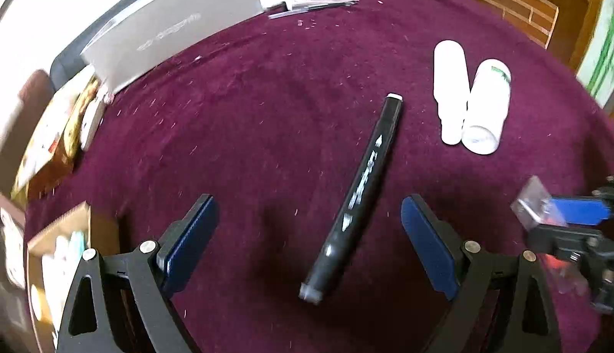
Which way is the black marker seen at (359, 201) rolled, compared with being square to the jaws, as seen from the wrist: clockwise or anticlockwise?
Clockwise
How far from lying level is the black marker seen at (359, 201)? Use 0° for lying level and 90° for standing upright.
3 degrees
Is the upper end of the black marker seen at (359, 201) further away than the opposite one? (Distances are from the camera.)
Yes
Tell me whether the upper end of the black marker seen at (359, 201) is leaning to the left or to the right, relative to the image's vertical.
To the right
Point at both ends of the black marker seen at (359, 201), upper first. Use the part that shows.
(399, 94) and (309, 303)
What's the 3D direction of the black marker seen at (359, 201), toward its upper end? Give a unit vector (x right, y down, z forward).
x=0.45, y=-0.85, z=0.27
